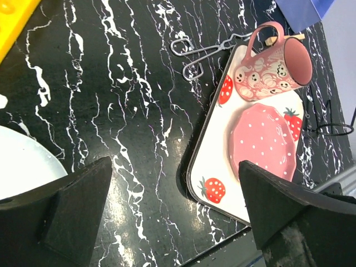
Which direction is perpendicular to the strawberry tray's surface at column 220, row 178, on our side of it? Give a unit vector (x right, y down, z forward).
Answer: (0.45, -0.14, -0.88)
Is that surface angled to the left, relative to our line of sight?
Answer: No
